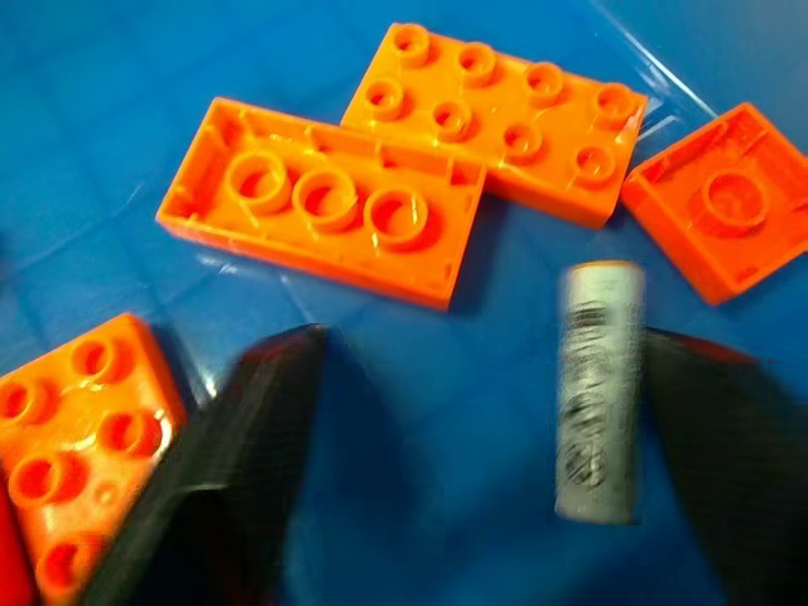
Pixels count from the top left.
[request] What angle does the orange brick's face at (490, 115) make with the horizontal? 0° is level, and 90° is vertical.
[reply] 2 degrees
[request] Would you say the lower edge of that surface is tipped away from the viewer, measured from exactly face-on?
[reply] no
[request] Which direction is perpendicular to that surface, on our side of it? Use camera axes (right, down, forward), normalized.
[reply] (0.01, -0.30, -0.95)
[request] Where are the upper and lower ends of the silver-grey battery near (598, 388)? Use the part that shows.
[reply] (602, 261) and (592, 523)
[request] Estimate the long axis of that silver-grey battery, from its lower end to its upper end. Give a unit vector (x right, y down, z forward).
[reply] (0.12, -0.97, 0.23)
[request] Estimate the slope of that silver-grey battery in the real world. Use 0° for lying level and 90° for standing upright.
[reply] 5 degrees
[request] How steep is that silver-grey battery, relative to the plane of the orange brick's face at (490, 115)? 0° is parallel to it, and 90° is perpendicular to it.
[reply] 4 degrees
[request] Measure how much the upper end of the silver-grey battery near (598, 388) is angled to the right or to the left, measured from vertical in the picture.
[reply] to the right by 2 degrees
